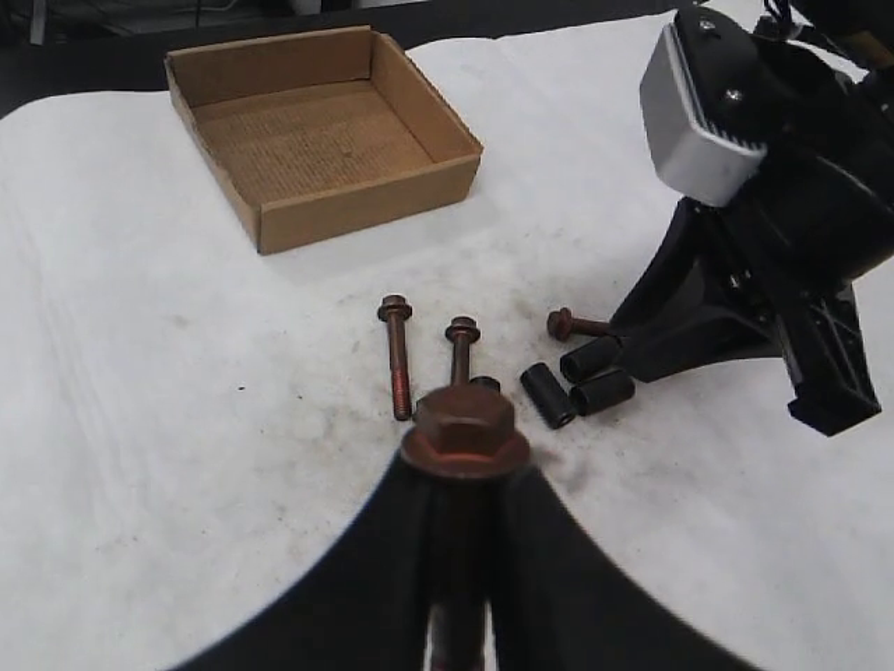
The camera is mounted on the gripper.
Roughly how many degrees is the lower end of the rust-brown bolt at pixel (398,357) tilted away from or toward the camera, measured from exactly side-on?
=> Toward by 30°.
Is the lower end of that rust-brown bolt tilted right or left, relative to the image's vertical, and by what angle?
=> Right by 5°.
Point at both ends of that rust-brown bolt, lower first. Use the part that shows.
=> (403,420) and (393,295)
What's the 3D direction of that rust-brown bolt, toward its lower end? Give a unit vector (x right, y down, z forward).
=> [0.11, 0.85, -0.52]
